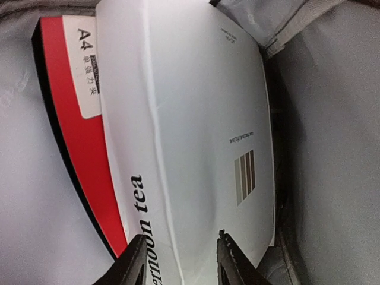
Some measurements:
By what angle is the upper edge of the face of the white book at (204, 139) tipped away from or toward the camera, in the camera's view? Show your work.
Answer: Normal (right, down, forward): [0.79, -0.01, -0.61]
Result: 2 deg away from the camera
